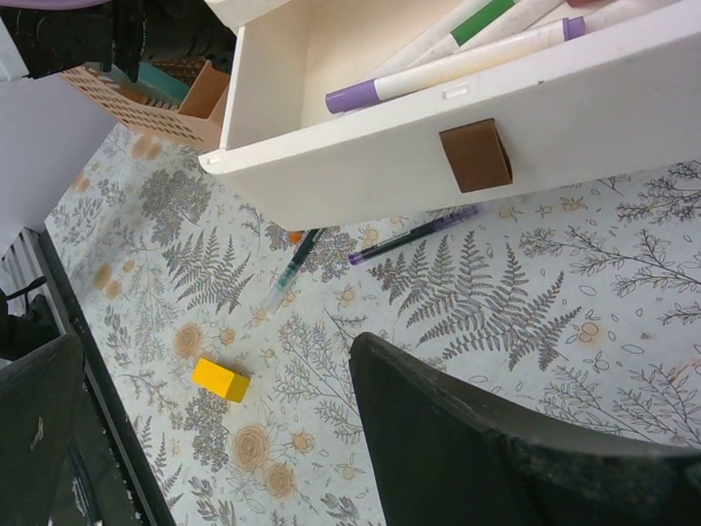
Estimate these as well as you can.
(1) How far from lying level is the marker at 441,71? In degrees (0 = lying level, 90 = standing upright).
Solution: 8°
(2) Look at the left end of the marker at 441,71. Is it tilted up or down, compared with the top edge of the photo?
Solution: Down
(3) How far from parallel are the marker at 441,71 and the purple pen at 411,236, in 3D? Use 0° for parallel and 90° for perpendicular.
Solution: 14°
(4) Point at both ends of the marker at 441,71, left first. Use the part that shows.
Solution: 327,106 and 584,26
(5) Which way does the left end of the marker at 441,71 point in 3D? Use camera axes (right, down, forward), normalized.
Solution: (-0.96, 0.15, 0.25)
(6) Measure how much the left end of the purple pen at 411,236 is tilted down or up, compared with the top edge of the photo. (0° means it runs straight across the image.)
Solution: 23° down
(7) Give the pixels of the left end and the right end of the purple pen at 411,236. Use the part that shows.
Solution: 349,261 and 478,208
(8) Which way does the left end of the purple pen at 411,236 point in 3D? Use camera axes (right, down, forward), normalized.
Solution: (-0.89, 0.38, 0.25)
